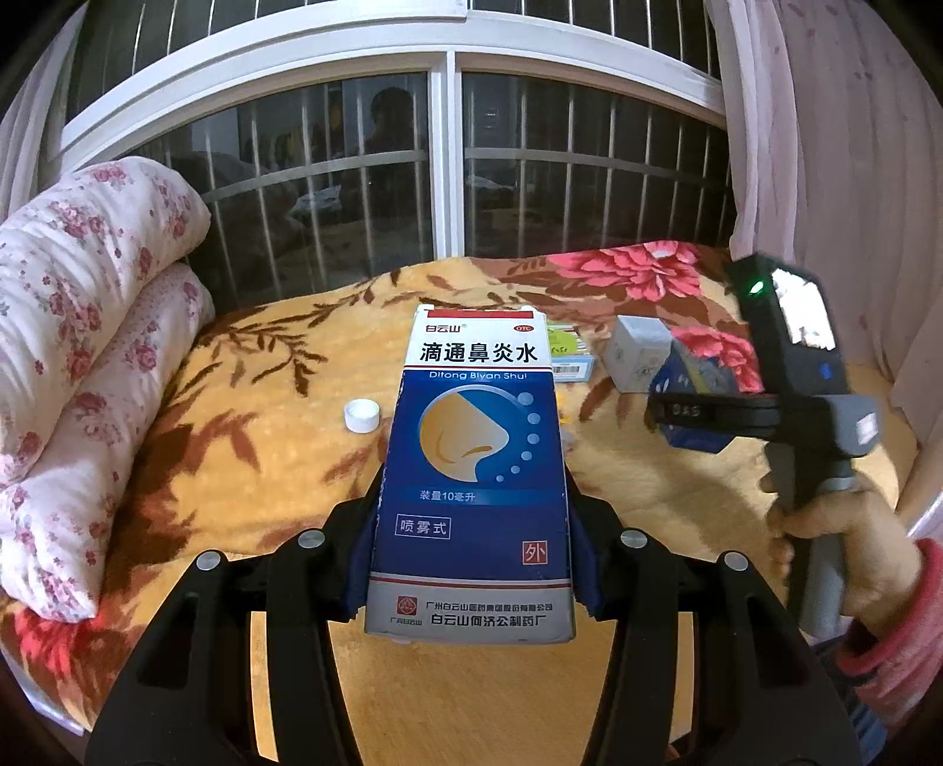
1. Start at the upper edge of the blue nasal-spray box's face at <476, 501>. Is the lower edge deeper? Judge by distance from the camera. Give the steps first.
Normal (right, down, forward): [-0.04, -0.60, -0.80]
Result: Nope
